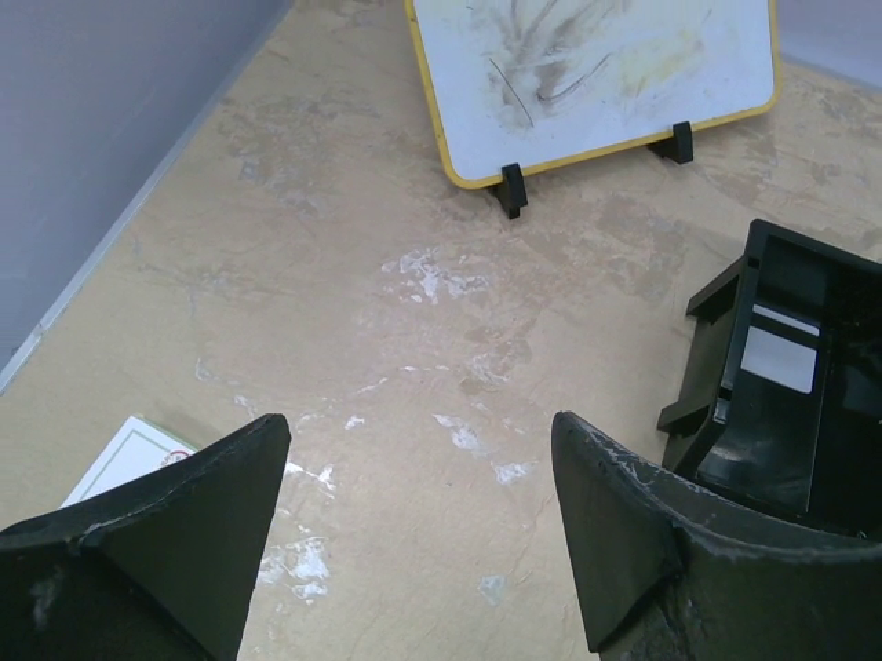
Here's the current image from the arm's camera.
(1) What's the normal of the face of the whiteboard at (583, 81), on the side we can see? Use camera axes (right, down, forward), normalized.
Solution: (0.24, 0.15, -0.96)
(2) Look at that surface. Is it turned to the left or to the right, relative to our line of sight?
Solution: To the right.
